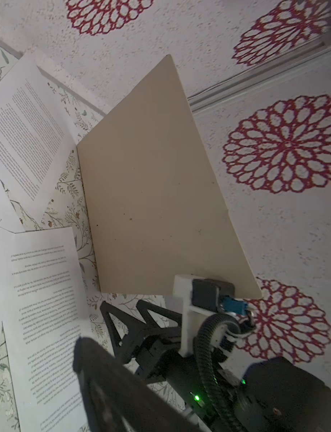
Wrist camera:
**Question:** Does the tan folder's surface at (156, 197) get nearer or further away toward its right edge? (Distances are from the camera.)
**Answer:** Nearer.

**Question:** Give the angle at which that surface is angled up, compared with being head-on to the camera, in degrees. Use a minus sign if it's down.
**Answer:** 4

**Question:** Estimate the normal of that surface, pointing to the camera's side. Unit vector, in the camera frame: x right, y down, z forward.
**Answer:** (-0.61, -0.03, -0.79)

